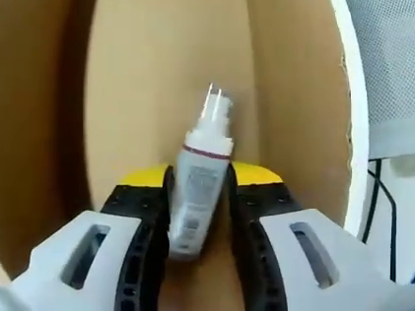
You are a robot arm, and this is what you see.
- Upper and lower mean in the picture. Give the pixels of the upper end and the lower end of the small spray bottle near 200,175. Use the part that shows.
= 220,86 and 178,261
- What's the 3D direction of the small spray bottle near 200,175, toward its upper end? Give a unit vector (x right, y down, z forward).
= [0.21, -0.98, 0.03]
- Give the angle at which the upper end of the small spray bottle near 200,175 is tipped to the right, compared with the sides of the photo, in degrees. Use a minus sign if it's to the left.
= 14
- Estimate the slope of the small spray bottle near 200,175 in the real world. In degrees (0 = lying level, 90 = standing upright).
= 9 degrees
